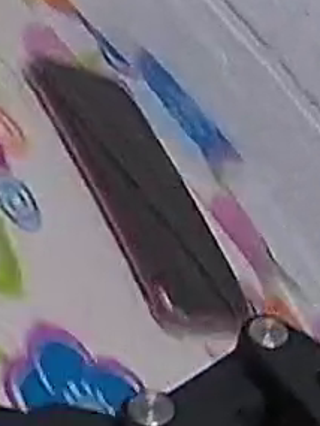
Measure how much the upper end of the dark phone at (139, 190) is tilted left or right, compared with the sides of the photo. 29 deg left.
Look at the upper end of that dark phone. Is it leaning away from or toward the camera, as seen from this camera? Away.
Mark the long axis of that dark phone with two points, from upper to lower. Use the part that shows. (53, 46) and (216, 339)
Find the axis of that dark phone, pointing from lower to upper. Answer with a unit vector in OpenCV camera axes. x=-0.47, y=-0.78, z=0.42
